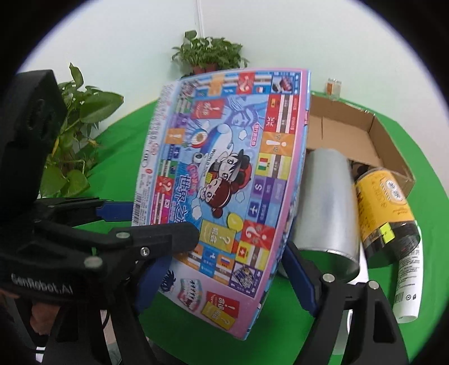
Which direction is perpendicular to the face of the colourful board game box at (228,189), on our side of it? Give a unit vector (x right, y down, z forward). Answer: [-0.46, -0.09, -0.88]
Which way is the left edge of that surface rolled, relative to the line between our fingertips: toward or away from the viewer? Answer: Away from the viewer
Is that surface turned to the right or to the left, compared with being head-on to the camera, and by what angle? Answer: 26° to the left
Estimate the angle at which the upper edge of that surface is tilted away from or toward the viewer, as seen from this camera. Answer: 4° away from the viewer
